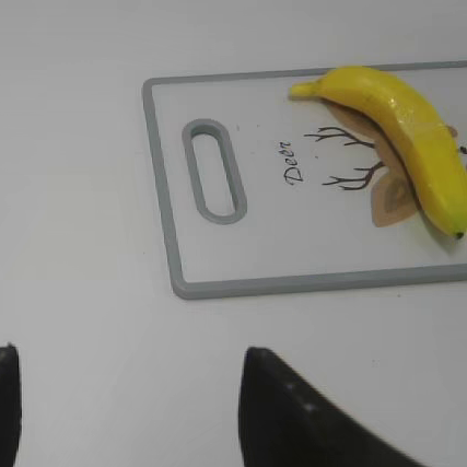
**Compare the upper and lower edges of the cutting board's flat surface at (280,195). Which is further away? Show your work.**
Normal (right, down, forward): x=0.16, y=-0.56, z=-0.81
Result: Upper

